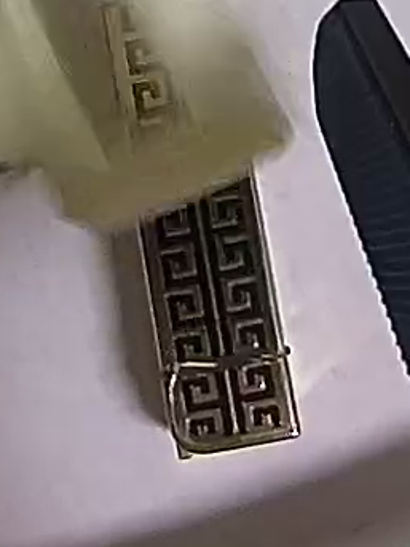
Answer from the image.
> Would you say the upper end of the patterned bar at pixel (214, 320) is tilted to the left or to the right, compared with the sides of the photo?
left
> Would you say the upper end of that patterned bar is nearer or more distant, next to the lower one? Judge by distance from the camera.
nearer
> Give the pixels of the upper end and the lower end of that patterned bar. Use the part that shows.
(190, 188) and (238, 451)
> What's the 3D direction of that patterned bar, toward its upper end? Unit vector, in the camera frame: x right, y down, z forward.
(-0.18, -0.98, -0.11)
